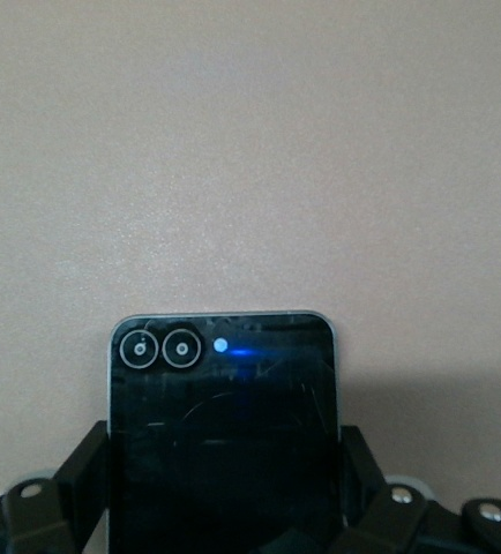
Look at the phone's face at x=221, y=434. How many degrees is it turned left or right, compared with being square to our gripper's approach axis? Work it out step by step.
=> Normal (right, down, forward): [-0.04, -0.13, -0.99]
Fingers: [0.02, -0.11, 0.99]
Result: Left by 1°
